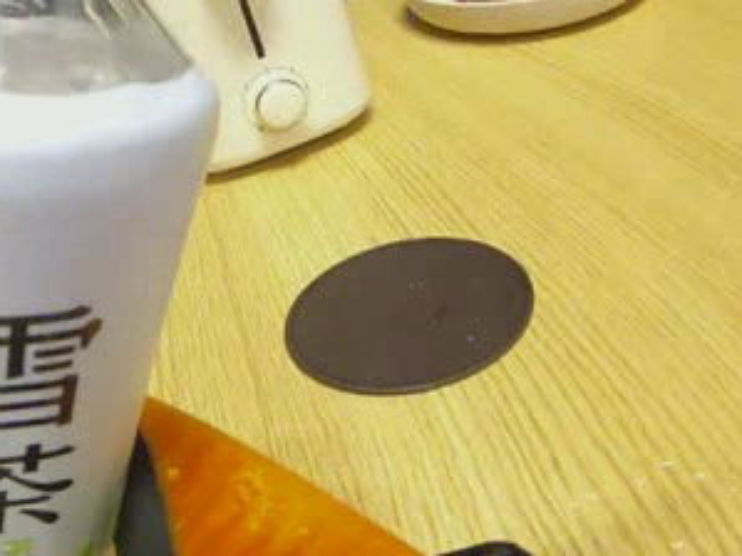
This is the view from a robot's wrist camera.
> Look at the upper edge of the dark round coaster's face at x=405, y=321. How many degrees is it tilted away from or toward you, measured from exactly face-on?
43° away
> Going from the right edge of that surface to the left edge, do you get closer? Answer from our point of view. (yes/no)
no
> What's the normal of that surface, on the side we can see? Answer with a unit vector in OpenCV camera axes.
x=-0.16, y=-0.72, z=-0.68
